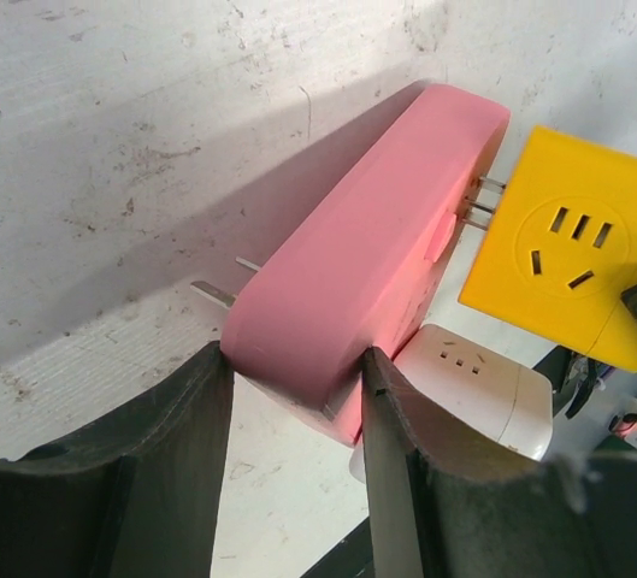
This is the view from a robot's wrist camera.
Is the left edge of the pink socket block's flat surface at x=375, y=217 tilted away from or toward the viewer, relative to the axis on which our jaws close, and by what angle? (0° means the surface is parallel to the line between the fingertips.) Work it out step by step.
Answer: Normal (right, down, forward): x=0.11, y=-0.53, z=-0.84
Line between the fingertips: x=1.00, y=0.01, z=0.00
Result: 6 deg toward
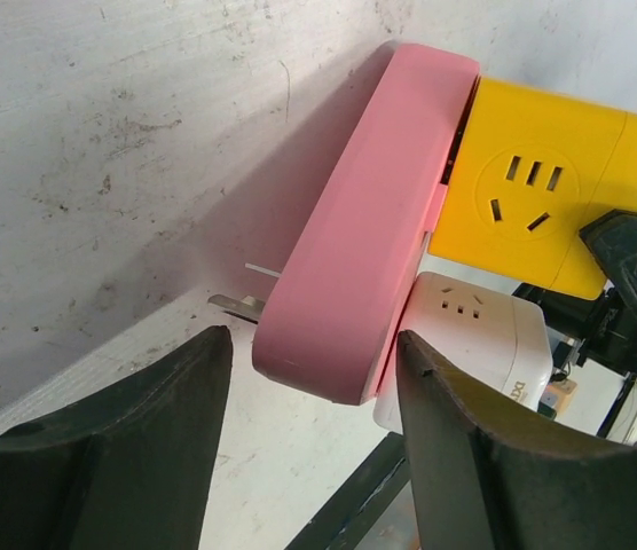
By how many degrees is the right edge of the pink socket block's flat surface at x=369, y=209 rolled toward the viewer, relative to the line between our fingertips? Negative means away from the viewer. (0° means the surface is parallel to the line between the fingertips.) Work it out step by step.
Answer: Normal (right, down, forward): x=-0.05, y=-0.48, z=-0.88
Line between the fingertips: x=1.00, y=0.01, z=-0.03
Result: 1
